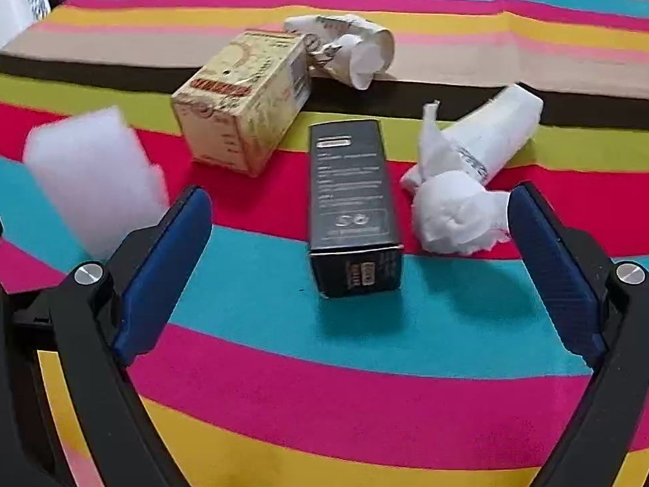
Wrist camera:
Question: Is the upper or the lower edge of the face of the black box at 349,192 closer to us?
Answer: The lower edge

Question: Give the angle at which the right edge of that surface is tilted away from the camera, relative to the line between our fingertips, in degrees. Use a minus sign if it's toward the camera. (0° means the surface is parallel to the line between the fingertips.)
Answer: -3

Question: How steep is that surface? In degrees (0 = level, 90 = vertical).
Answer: 0°

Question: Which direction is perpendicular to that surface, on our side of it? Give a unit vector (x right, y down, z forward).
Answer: [-0.11, -0.55, -0.83]

